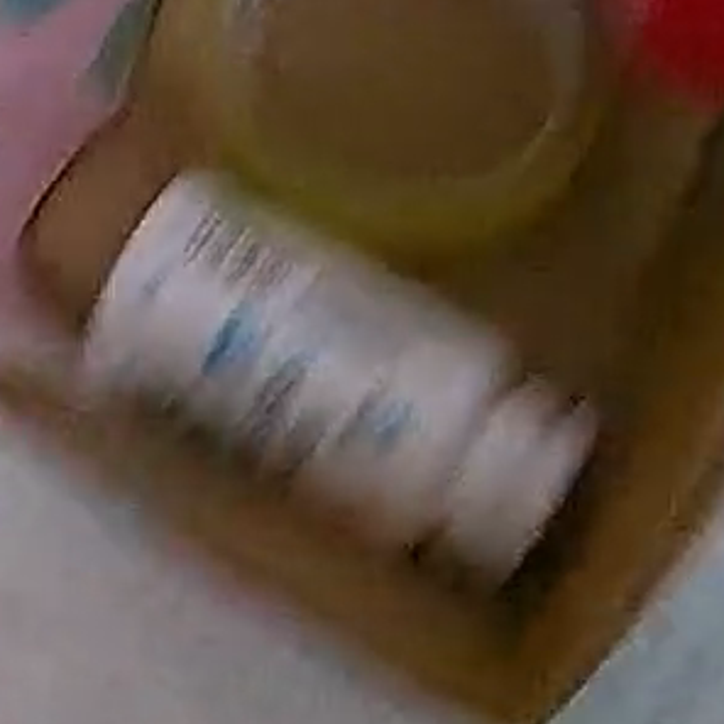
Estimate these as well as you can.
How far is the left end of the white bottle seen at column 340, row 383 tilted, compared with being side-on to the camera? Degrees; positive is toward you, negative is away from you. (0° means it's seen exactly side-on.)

-3

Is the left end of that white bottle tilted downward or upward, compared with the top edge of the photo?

Upward.

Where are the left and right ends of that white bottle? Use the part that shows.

column 123, row 248 and column 551, row 525

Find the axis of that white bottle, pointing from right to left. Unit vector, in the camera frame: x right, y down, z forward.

[-0.85, -0.52, 0.04]

